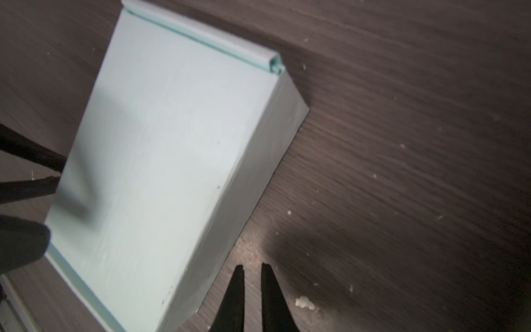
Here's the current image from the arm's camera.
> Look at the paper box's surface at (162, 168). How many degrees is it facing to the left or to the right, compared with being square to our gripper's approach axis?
to the left by 21°
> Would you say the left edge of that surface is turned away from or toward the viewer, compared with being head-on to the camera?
away from the viewer
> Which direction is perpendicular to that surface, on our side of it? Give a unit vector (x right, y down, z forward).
[-0.25, -0.05, -0.97]
